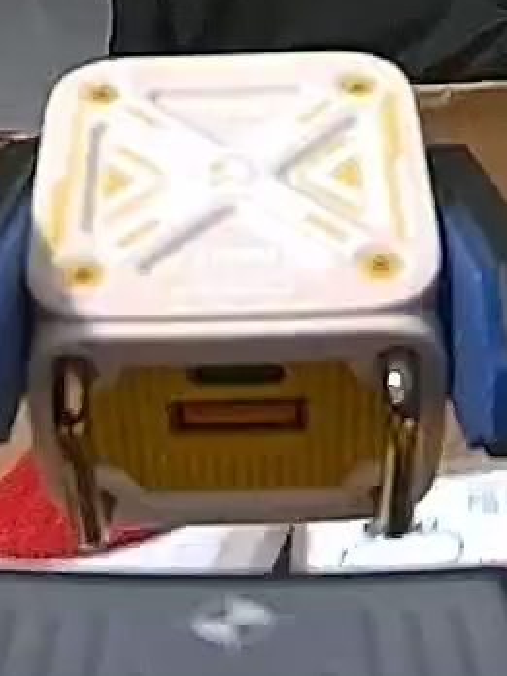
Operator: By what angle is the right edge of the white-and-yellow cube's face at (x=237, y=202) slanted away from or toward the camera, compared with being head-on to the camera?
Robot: Toward the camera by 2°.
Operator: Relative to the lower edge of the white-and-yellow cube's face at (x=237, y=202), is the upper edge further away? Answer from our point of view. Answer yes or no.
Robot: Yes.
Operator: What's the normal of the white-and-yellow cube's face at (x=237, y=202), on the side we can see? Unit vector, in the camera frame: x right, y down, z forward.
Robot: [-0.01, -0.64, -0.77]
